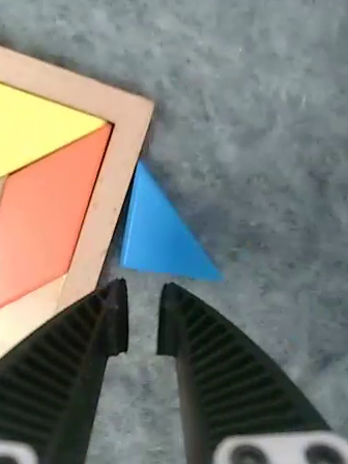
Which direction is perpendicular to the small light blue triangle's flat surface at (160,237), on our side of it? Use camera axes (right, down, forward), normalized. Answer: [0.10, 0.16, -0.98]
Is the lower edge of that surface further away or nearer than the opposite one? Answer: Further away
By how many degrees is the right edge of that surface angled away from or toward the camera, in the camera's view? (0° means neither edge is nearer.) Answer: 4 deg away
